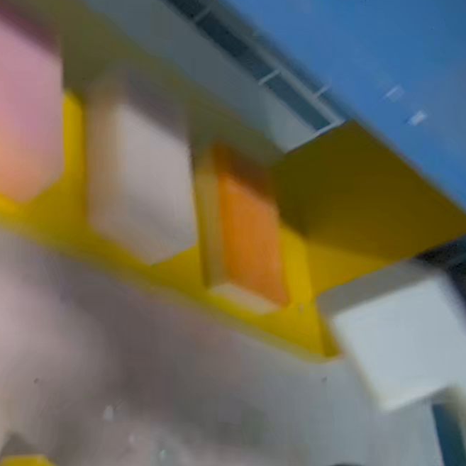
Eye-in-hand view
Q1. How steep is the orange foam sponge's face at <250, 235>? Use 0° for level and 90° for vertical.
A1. 6°

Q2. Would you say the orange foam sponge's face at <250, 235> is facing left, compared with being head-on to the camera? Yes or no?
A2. no

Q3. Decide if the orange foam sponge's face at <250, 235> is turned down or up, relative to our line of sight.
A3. up

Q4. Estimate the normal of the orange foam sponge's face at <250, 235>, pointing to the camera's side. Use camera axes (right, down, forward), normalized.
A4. [0.83, -0.33, -0.44]

